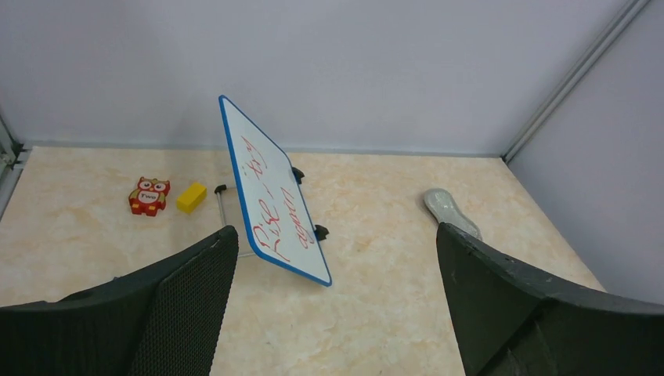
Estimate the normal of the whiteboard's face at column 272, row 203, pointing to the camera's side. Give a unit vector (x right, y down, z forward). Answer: (0.85, -0.50, -0.18)
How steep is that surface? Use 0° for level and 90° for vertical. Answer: 47 degrees.
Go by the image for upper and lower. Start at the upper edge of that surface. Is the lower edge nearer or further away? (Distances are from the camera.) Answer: Nearer.
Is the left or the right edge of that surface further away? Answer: The right edge.
